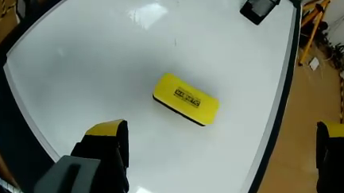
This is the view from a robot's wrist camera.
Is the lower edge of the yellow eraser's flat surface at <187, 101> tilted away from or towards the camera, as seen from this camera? towards
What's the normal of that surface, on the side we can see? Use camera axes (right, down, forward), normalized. (0.13, -0.32, -0.94)
